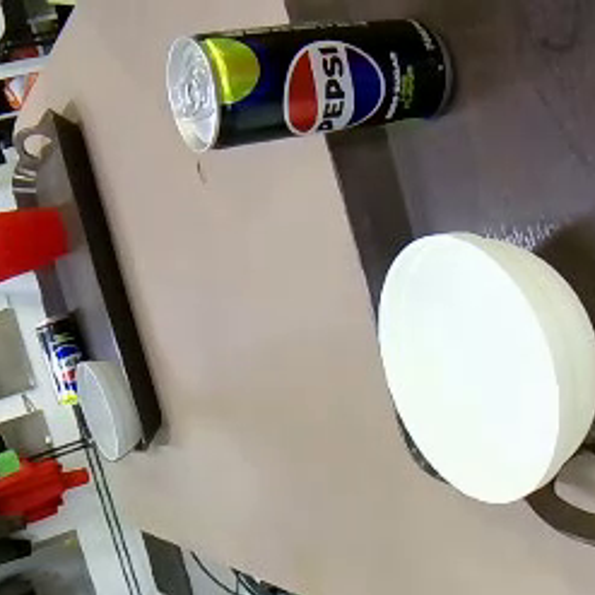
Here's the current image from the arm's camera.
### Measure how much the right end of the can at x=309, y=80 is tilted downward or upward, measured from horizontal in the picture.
Upward by 6°

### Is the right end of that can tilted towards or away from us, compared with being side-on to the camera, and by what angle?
Away from us by 24°

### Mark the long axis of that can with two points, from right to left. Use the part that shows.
x=450, y=71 and x=168, y=99

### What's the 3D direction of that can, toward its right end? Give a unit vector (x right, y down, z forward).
(0.92, -0.19, 0.35)

